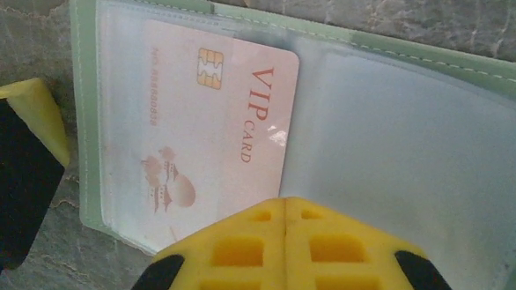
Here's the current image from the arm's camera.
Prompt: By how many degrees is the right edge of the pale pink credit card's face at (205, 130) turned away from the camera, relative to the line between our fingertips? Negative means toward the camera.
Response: -24

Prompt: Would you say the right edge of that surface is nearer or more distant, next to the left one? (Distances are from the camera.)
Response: nearer

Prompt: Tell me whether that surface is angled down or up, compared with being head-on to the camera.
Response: down

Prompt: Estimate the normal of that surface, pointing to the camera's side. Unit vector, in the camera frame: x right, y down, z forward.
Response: [-0.47, 0.36, -0.80]

